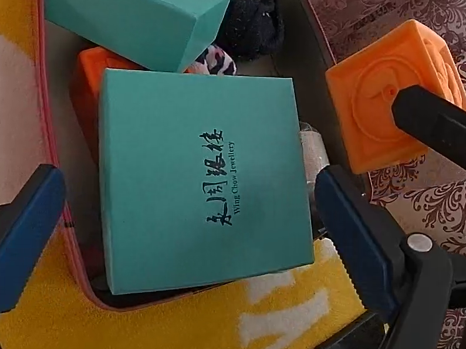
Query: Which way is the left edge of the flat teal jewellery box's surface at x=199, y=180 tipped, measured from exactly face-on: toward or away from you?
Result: Toward
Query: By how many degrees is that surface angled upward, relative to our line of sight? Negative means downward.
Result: 5
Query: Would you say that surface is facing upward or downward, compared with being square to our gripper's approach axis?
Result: Up
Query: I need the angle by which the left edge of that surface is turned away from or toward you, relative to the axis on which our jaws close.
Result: Toward by 16 deg
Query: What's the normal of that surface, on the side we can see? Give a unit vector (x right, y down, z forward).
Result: x=0.40, y=-0.11, z=-0.91
